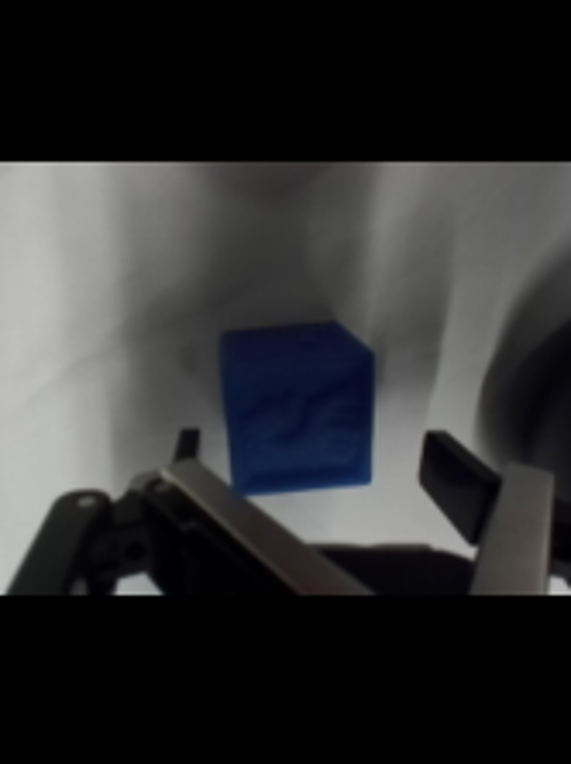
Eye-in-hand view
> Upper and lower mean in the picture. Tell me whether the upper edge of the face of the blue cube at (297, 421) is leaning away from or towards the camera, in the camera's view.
towards
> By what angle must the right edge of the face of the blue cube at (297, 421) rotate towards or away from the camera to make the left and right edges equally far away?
turn it 11° towards the camera
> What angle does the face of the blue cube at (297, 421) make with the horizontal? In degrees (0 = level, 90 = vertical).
1°
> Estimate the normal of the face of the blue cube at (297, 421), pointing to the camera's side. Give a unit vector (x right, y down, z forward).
(0.15, 0.31, -0.94)
